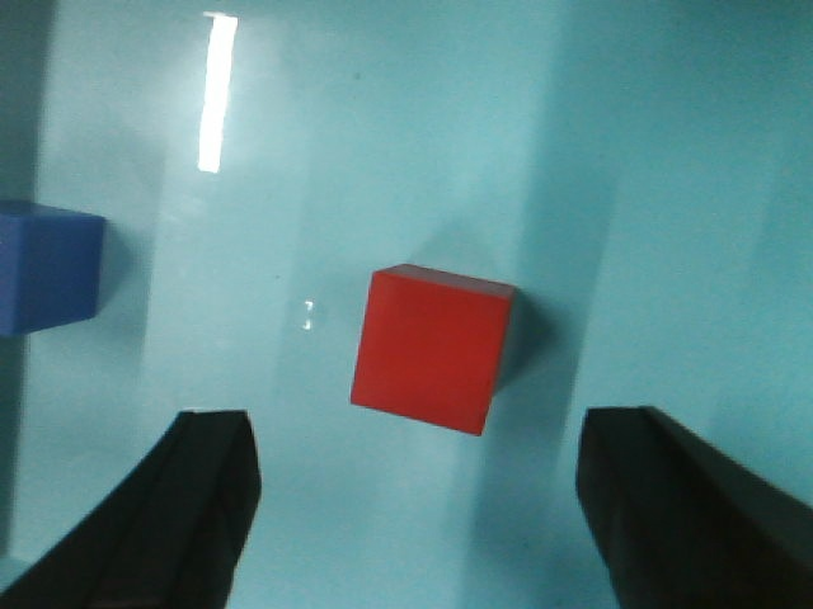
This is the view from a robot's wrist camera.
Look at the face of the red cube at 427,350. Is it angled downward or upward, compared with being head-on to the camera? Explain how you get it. Normal (right, down, forward): [-0.20, 0.09, -0.98]
Result: downward
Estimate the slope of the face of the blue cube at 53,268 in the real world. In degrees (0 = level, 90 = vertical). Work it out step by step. Normal (right, down, forward): [0.97, 0.16, -0.16]
Up: [-0.19, 0.09, -0.98]
Result: 90 degrees
